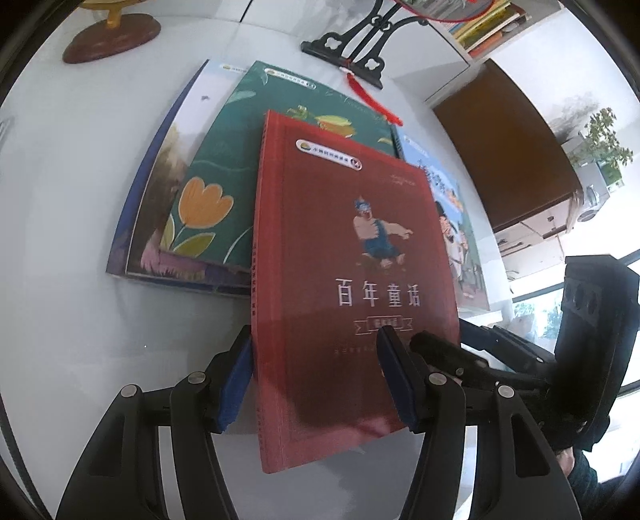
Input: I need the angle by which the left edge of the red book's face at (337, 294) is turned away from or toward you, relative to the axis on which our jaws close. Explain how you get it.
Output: Normal (right, down, forward): [0.44, -0.31, -0.84]
Line between the fingertips: [1.00, 0.01, 0.02]
Result: Toward by 25 degrees.
